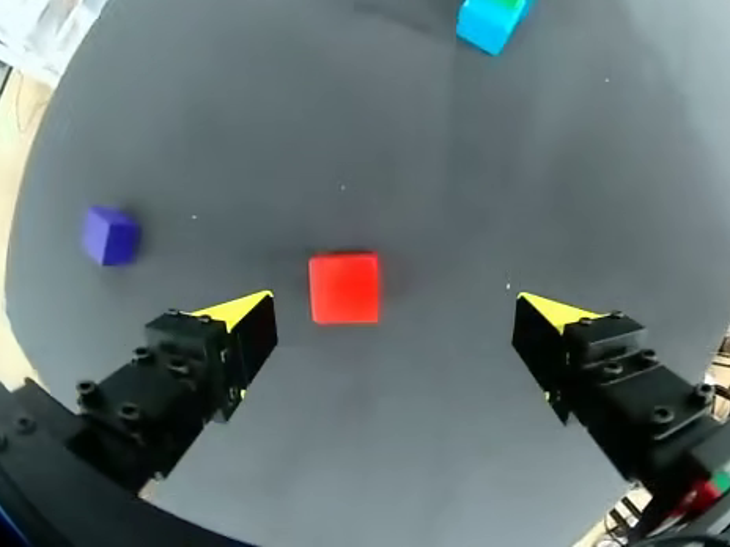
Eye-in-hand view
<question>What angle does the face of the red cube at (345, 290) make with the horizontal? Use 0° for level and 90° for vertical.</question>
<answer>1 deg.</answer>
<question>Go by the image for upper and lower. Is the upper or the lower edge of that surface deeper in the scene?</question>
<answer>The lower edge.</answer>
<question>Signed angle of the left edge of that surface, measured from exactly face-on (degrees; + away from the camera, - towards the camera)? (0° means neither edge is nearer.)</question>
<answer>9</answer>
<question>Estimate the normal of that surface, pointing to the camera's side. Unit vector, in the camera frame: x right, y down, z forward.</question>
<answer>[-0.09, 0.13, -0.99]</answer>
